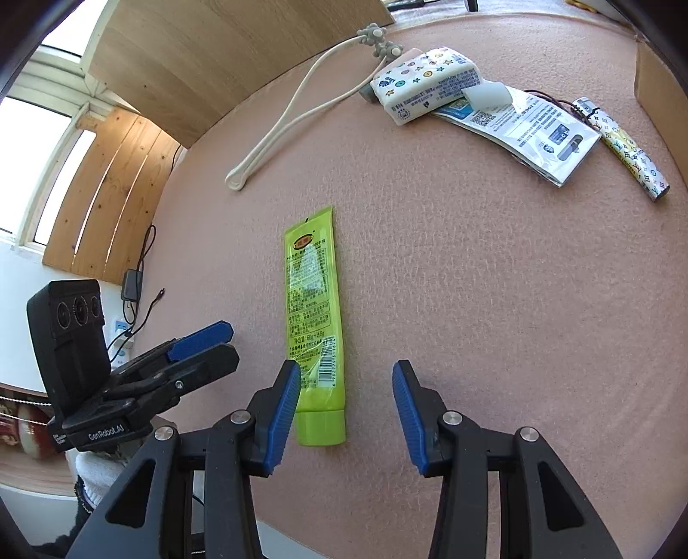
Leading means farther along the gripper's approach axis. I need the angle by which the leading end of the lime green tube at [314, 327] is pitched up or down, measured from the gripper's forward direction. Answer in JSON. {"direction": "up", "degrees": 49}
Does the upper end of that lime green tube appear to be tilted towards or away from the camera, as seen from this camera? away
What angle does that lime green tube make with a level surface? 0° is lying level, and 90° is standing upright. 6 degrees
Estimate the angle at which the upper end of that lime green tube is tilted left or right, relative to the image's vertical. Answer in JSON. {"direction": "left", "degrees": 6}
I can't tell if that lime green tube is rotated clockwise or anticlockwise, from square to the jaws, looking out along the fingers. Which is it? anticlockwise
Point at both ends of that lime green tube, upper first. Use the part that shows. [304, 208] and [328, 445]
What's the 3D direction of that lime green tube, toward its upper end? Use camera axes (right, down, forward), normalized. (-0.14, -0.86, 0.50)
